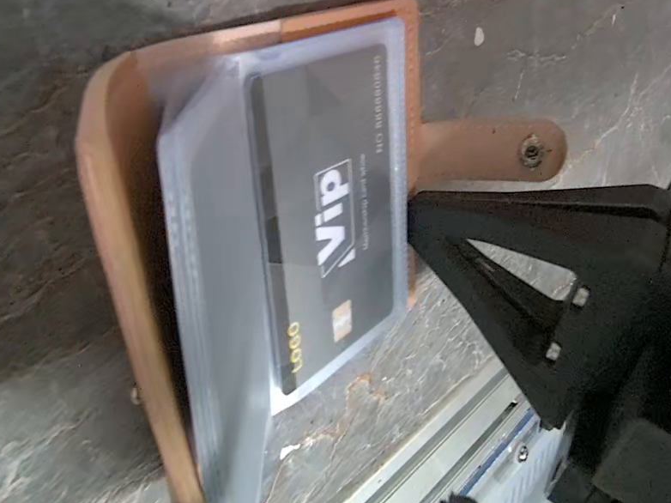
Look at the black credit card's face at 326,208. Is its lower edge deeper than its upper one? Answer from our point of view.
Yes
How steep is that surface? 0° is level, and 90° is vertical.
1 degree
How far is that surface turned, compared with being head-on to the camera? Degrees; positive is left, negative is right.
-50
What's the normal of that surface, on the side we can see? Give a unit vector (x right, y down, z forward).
[0.76, 0.25, -0.61]
